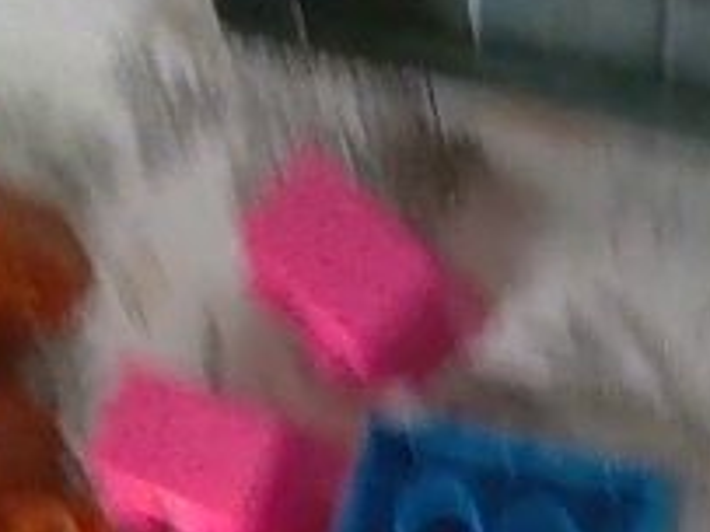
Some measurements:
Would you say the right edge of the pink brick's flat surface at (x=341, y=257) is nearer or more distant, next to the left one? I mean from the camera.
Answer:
nearer
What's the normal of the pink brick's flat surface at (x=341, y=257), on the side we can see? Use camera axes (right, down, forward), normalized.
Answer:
[-0.39, -0.28, -0.88]
